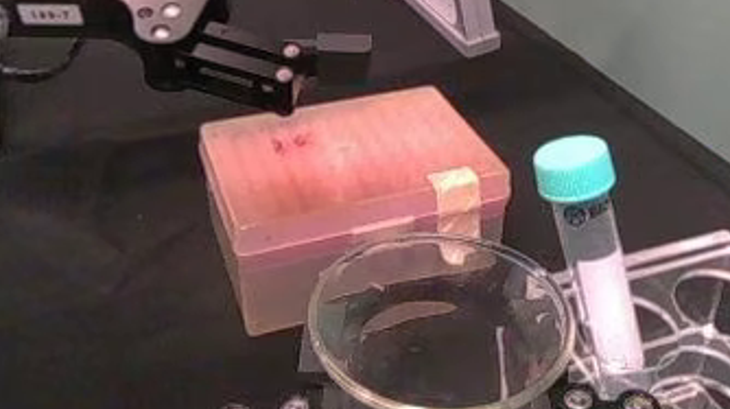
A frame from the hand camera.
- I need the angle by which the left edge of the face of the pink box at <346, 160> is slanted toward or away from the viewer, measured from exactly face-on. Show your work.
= Normal (right, down, forward): (0.00, -0.78, -0.63)
Result: Away by 1°
